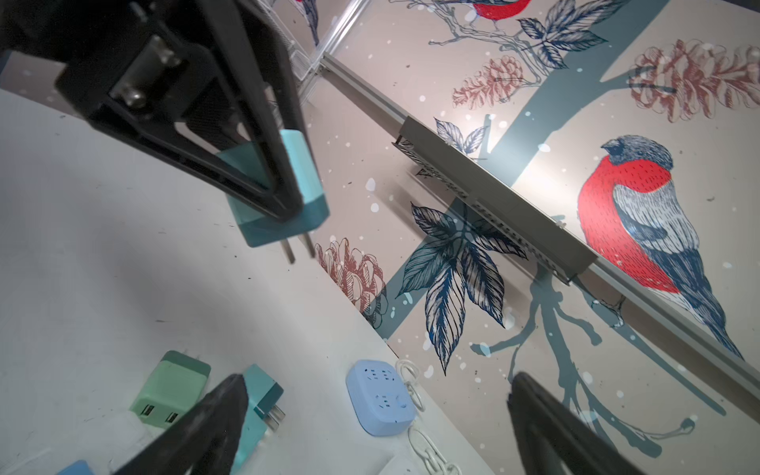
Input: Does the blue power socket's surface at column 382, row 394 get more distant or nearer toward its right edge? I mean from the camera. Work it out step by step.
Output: Normal (right, down, forward): (0.56, -0.79, -0.23)
Result: more distant
